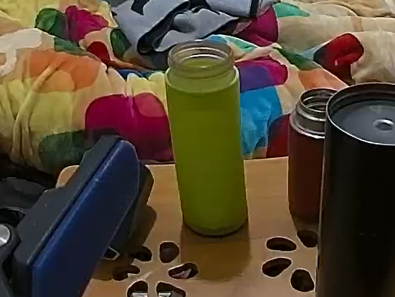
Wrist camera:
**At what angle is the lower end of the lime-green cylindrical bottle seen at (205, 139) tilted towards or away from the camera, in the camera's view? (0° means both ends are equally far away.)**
36 degrees away from the camera

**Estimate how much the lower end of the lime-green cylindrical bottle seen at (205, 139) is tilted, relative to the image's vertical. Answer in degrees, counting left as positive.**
-5

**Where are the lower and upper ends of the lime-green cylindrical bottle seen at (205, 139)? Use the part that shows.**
(216, 235) and (199, 41)

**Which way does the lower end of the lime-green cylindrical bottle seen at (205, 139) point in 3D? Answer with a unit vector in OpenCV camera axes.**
[0.07, 0.82, 0.57]

